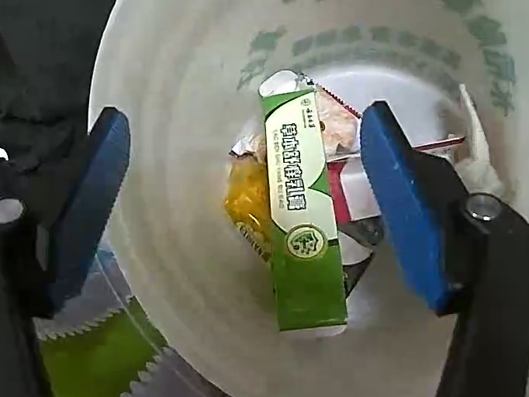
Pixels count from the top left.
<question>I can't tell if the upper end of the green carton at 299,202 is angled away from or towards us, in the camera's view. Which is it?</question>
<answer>away</answer>
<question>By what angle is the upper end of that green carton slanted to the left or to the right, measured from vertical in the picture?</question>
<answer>left by 6°</answer>
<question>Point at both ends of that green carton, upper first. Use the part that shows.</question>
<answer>284,70 and 312,332</answer>
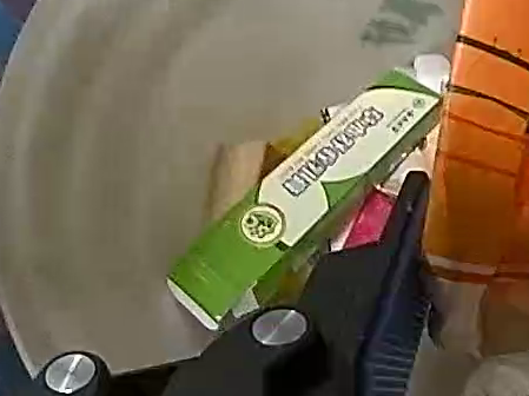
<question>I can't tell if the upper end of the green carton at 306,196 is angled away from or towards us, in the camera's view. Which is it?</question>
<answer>away</answer>
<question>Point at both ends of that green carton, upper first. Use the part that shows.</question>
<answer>425,77 and 189,314</answer>
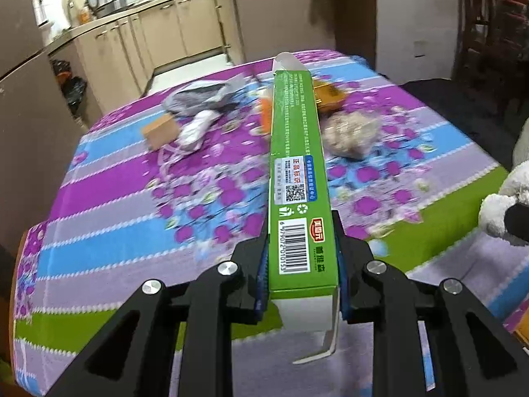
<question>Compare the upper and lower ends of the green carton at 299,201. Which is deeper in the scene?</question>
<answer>upper</answer>
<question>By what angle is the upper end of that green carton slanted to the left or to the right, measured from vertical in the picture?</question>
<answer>left by 3°</answer>
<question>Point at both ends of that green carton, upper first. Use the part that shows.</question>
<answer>294,69 and 306,332</answer>
